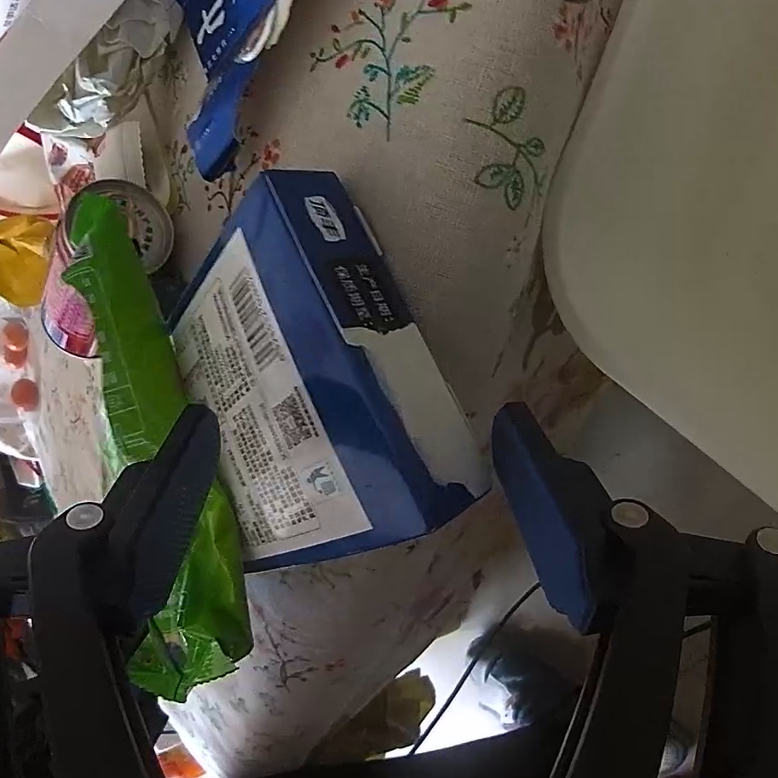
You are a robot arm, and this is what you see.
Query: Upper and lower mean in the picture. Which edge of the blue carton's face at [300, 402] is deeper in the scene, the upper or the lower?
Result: lower
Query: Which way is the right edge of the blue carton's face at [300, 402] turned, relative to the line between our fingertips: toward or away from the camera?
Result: toward
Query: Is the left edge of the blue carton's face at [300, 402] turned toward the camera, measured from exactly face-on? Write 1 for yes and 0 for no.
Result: 0
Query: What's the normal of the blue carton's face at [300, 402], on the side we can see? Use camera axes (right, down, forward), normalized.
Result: (-0.66, 0.21, -0.72)
